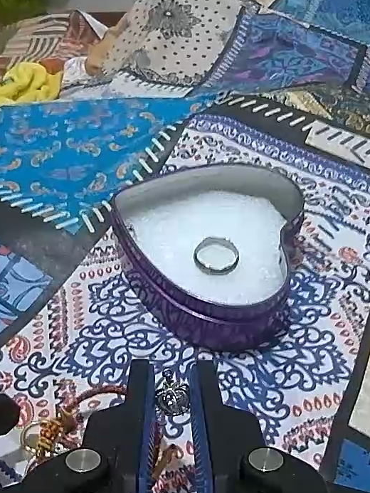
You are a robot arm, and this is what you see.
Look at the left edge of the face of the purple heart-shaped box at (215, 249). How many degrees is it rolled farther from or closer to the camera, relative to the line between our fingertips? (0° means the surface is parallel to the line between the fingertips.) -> 1° closer to the camera
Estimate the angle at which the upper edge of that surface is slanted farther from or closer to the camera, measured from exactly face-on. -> 44° farther from the camera
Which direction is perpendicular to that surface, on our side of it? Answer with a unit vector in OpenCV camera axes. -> x=0.06, y=-0.70, z=-0.71
